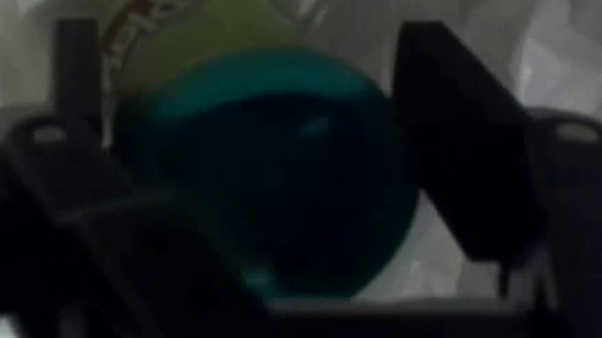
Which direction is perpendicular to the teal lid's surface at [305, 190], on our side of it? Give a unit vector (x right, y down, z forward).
(0.30, 0.33, -0.89)
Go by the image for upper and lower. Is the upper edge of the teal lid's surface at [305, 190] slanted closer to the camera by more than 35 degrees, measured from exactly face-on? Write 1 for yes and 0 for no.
0
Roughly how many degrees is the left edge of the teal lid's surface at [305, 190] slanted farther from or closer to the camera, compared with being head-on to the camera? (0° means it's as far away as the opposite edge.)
19 degrees closer to the camera.
